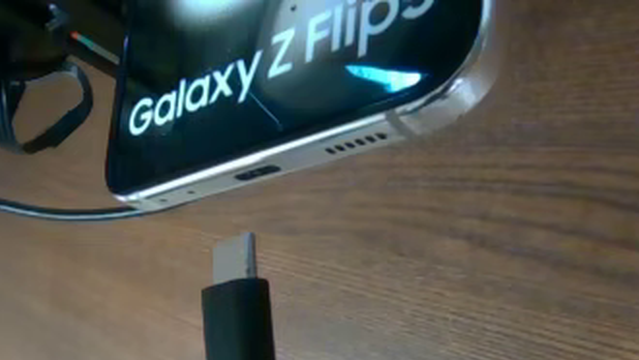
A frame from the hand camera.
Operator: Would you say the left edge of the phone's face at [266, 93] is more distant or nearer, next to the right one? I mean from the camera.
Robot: more distant
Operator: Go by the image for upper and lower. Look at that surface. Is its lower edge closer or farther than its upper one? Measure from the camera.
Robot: closer
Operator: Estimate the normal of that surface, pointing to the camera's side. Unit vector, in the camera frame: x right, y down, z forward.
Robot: [-0.53, -0.33, -0.78]
